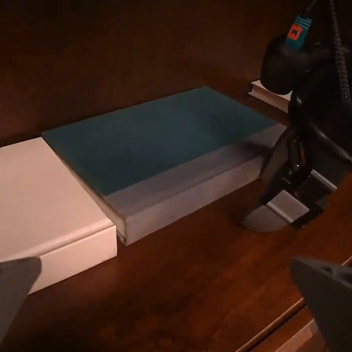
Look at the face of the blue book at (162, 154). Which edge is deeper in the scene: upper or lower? The upper edge
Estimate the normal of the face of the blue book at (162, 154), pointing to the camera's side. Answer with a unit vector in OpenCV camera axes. [0.07, -0.80, -0.59]
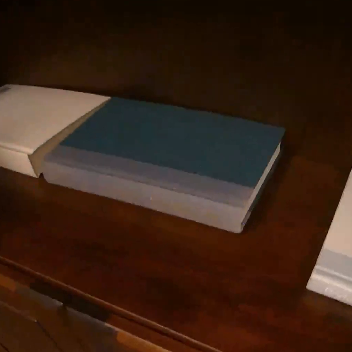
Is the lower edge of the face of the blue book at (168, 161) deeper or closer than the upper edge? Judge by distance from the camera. Closer
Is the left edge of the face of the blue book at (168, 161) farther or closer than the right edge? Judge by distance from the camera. Farther
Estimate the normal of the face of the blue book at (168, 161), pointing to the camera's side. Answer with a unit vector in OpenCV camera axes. [-0.08, -0.82, -0.57]
